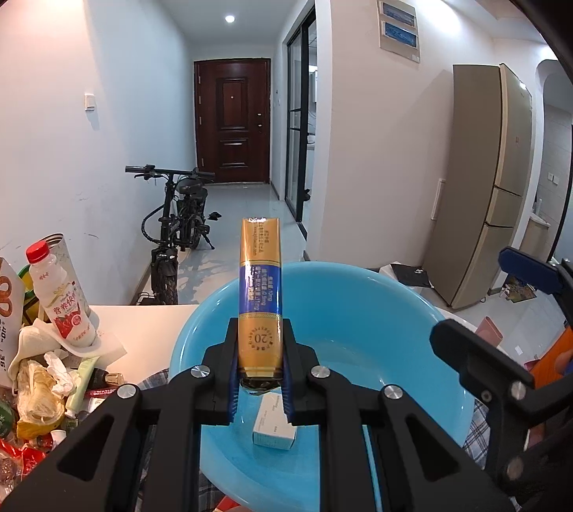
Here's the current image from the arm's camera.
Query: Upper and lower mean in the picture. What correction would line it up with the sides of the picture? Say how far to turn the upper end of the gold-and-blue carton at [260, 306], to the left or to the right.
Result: turn it 1° to the left
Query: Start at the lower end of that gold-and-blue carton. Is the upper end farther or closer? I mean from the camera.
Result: farther
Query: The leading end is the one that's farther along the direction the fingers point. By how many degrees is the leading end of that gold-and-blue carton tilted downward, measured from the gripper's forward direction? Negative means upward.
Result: -42
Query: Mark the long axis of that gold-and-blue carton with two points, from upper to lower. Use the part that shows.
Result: [260, 217] and [259, 395]
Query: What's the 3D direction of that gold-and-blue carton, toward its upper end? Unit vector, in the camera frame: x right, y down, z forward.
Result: x=-0.05, y=-0.82, z=0.56
